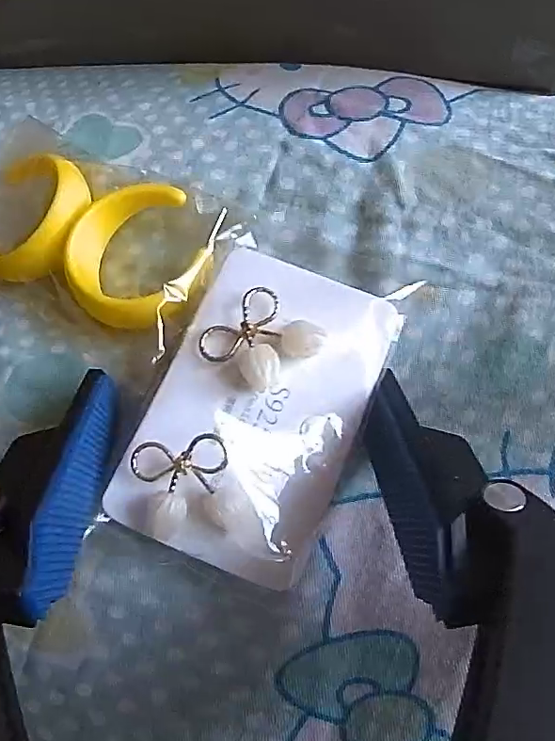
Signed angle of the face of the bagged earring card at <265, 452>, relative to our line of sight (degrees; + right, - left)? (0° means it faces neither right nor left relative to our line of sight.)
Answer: 6
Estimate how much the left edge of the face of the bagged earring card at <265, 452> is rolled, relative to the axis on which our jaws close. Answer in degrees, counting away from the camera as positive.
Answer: -3
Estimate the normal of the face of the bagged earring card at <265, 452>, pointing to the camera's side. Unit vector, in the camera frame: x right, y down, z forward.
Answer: [0.12, -0.20, -0.97]
